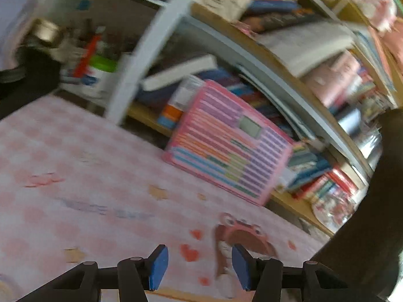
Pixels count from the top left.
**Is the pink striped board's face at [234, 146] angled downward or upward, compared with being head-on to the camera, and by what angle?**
down by 7 deg

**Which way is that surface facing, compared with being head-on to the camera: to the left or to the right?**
right

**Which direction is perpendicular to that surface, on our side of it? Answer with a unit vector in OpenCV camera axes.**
[0.33, 0.13, -0.94]

